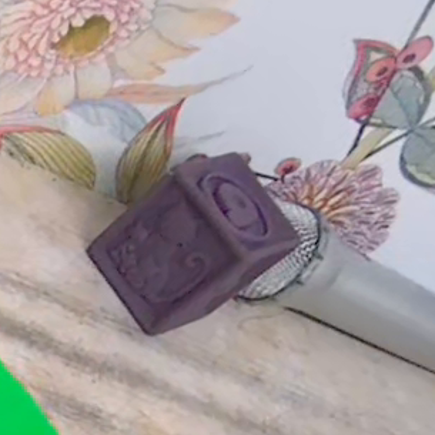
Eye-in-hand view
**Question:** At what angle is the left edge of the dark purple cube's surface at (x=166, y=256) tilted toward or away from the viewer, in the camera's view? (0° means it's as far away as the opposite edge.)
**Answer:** 24° away

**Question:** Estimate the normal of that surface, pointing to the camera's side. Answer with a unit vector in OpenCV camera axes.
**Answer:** (-0.37, 0.13, -0.92)

